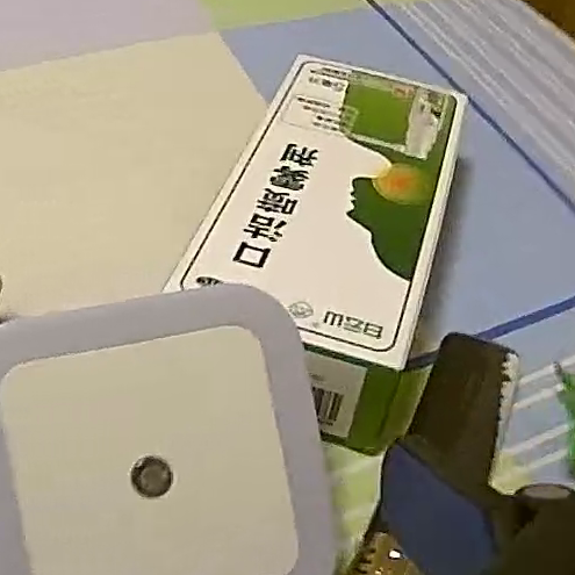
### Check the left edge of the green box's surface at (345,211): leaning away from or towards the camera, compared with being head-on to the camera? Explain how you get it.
Normal (right, down, forward): x=0.12, y=-0.69, z=-0.71
Result: Towards the camera

